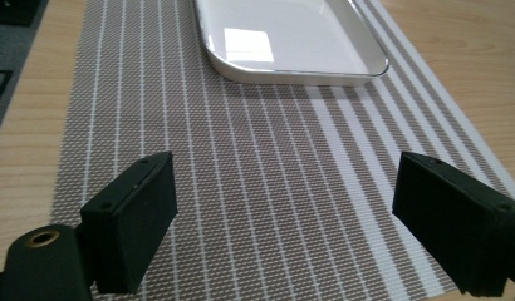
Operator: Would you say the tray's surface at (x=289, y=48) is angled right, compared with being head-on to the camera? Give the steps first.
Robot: Normal (right, down, forward): x=0.23, y=-0.53, z=-0.81
Result: Yep.
